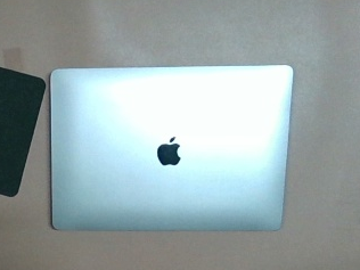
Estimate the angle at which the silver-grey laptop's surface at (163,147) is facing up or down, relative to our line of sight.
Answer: Down by 2 degrees.
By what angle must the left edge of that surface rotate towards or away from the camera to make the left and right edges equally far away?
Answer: Turn it away from the camera by 10 degrees.
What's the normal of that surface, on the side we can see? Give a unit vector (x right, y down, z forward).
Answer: [0.21, 0.01, -0.98]
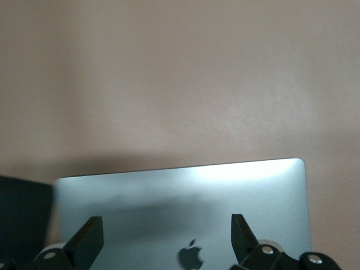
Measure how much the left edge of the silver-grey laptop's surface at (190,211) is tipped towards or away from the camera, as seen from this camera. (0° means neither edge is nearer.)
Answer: Towards by 4 degrees.
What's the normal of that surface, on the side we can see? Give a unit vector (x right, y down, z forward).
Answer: [0.03, -0.04, -1.00]
